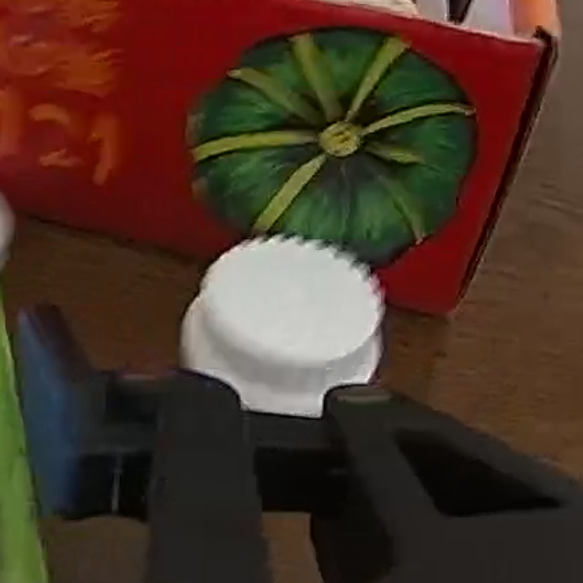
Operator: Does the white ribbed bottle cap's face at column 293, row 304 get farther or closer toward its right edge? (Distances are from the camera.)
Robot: Farther.
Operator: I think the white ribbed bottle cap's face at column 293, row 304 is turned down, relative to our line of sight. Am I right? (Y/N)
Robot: N
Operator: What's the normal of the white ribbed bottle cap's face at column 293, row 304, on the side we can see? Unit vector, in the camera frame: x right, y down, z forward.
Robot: x=0.14, y=-0.69, z=-0.71
